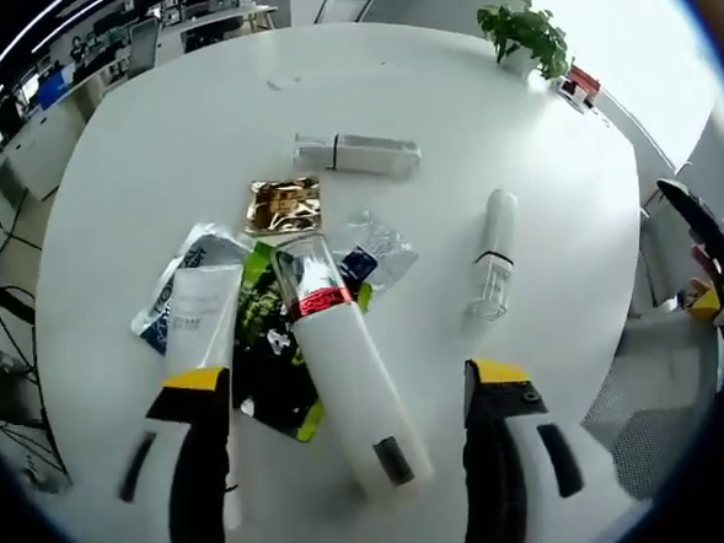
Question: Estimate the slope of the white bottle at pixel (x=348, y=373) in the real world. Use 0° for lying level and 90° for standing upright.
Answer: 0 degrees

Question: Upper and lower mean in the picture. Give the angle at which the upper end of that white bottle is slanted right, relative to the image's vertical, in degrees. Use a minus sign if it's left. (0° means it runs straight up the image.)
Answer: -24

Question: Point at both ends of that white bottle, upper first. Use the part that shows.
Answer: (x=293, y=240) and (x=410, y=497)

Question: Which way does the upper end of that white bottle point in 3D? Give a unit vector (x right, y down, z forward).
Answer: [-0.42, -0.83, 0.36]

